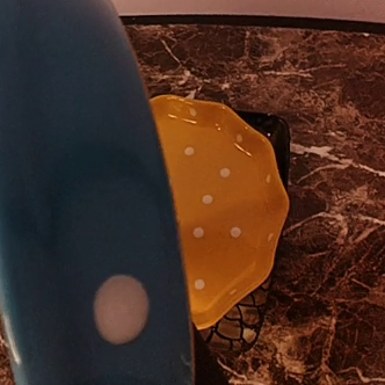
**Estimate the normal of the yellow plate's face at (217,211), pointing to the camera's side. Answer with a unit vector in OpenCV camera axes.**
x=-0.22, y=-0.38, z=-0.90

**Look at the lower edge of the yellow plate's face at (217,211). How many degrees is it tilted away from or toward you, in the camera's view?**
20 deg toward

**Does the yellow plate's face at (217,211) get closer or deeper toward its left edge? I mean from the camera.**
Deeper

